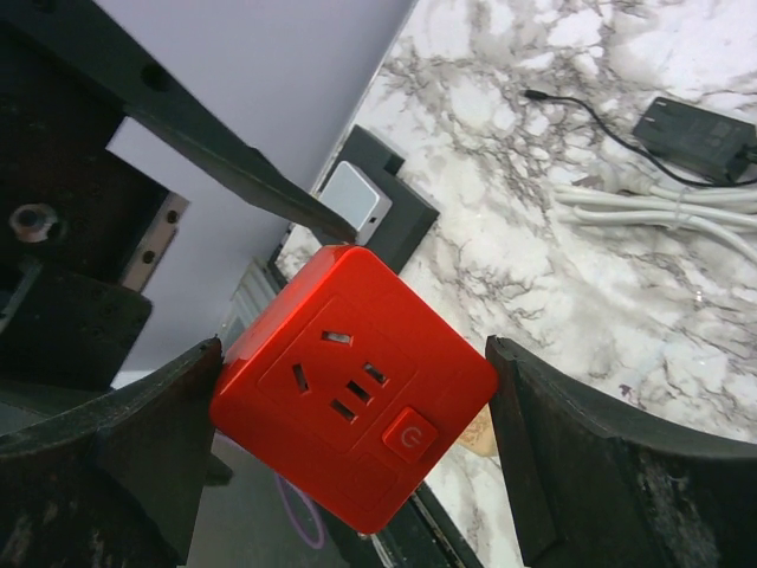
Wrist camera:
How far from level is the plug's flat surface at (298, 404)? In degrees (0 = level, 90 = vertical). 56 degrees
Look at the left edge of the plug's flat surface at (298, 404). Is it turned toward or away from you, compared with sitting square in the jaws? Toward me
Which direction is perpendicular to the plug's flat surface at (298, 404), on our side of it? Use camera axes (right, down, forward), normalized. (0.17, 0.07, -0.98)
